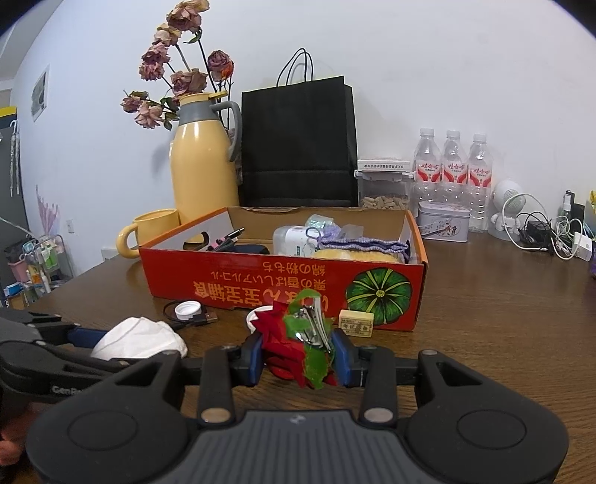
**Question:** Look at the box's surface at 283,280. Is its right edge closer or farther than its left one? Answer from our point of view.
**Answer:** closer

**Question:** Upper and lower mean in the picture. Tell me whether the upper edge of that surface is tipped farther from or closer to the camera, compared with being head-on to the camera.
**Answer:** closer

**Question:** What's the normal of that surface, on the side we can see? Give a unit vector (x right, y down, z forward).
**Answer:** [-0.29, 0.36, -0.89]

